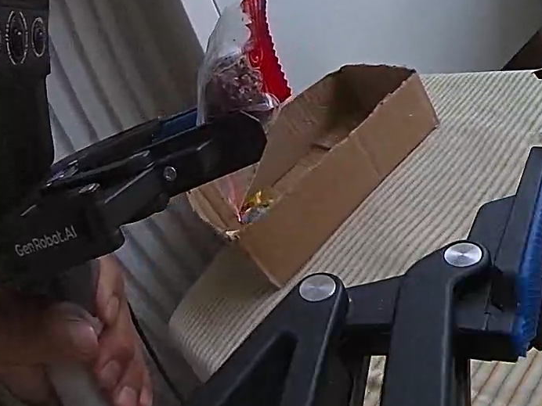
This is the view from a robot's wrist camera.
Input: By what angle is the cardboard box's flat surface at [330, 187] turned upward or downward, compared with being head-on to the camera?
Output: down by 16 deg
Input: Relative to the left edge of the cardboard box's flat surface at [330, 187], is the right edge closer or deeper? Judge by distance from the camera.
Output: deeper
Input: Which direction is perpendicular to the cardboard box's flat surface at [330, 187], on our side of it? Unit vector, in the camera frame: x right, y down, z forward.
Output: x=0.44, y=0.27, z=-0.86
